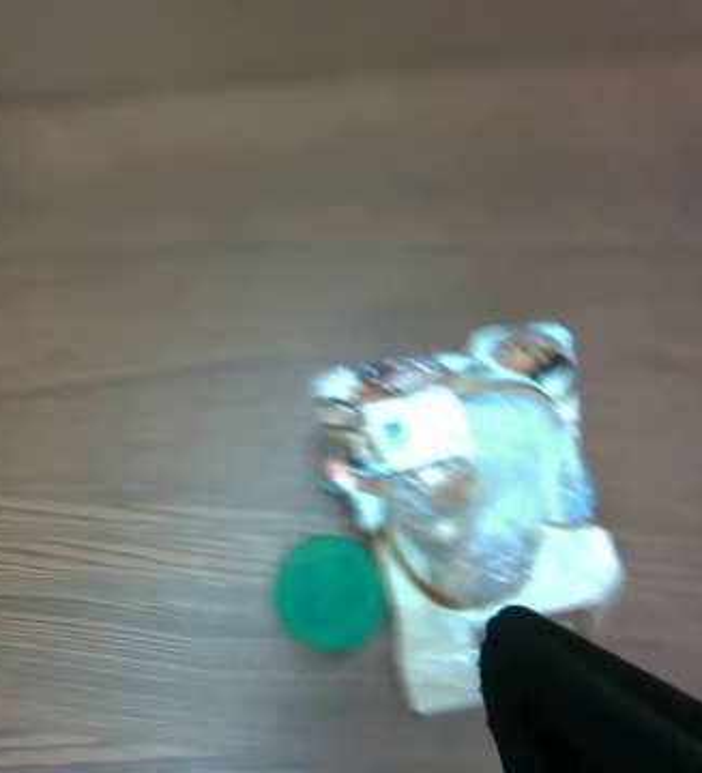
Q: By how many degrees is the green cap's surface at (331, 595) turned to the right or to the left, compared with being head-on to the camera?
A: 1° right
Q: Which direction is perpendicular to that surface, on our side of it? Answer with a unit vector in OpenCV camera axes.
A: x=0.05, y=-0.25, z=-0.97
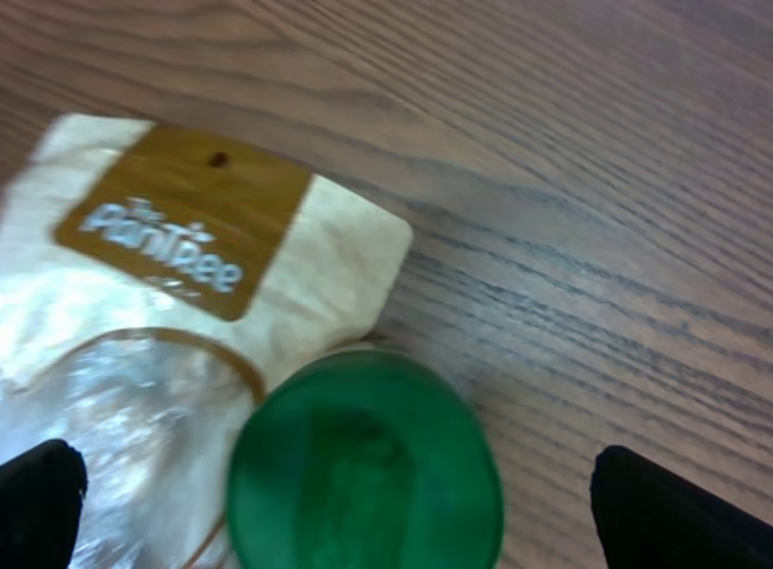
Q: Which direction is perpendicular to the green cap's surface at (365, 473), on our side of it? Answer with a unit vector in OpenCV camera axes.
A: x=-0.07, y=-0.06, z=-1.00
